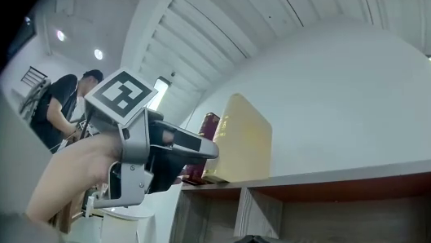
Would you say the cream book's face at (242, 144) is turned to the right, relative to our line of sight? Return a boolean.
true
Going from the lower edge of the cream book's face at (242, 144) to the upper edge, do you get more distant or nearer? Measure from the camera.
more distant
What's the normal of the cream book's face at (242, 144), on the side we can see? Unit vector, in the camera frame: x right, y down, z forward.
(0.52, -0.43, -0.74)
